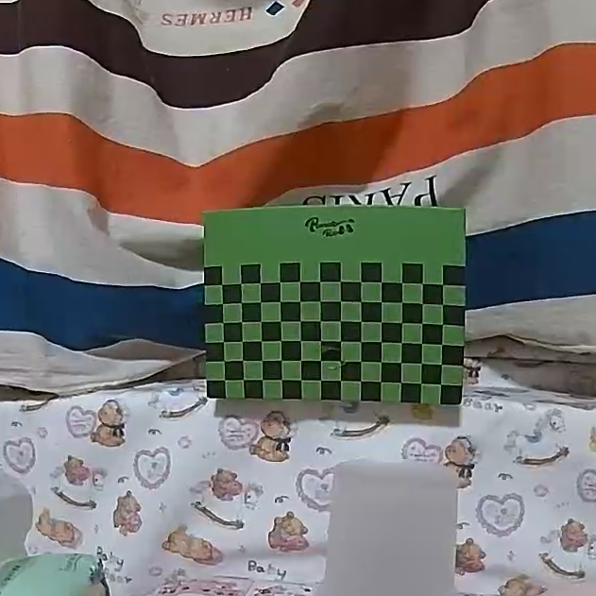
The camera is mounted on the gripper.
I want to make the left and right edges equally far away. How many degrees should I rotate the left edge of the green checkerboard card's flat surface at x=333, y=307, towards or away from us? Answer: Turn it 6 deg towards us
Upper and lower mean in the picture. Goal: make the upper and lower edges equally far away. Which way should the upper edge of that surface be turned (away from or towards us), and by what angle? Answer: 0 deg
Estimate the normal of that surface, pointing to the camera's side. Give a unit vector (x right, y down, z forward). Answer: x=-0.16, y=-0.01, z=-0.99
